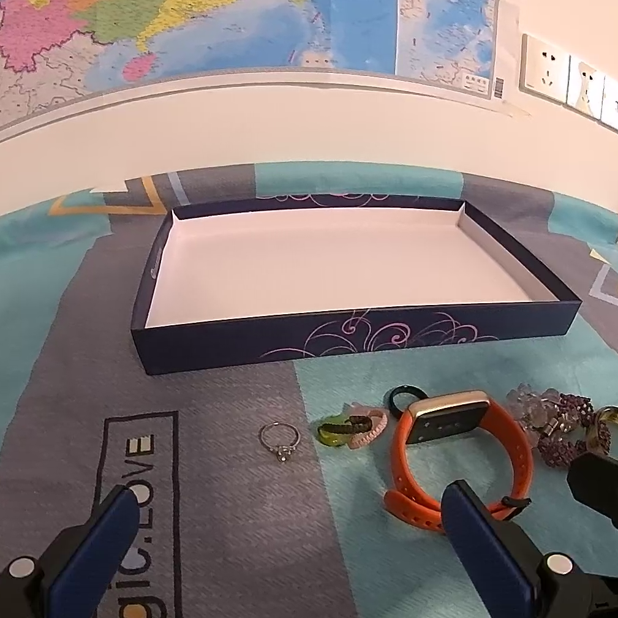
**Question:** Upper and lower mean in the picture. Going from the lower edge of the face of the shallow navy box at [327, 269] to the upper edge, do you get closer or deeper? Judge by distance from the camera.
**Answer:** Deeper.

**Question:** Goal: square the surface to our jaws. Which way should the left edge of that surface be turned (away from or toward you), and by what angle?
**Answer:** Turn it toward me by 1 degree.

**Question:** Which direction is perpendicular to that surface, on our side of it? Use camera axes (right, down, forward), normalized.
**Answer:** (0.04, -0.80, -0.61)

